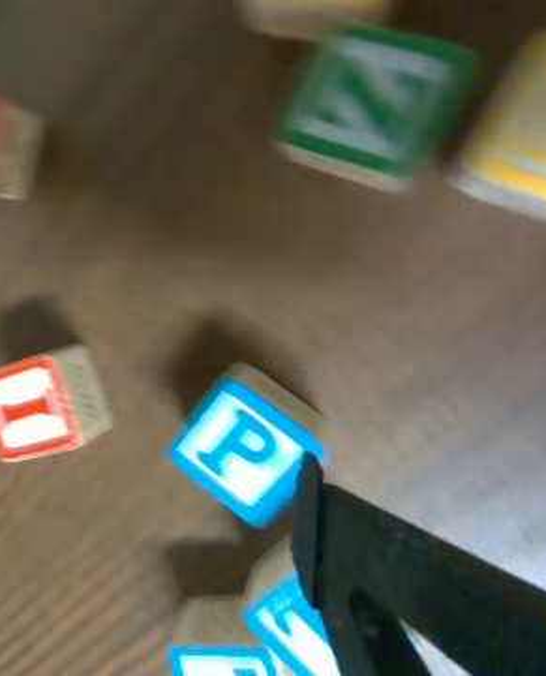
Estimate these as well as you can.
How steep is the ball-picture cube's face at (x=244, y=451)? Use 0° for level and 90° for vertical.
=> 1°.
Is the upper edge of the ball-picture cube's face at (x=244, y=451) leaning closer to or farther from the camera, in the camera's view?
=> Closer to the camera.
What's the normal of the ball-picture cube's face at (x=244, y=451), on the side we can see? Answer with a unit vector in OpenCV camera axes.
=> (-0.07, 0.08, -0.99)
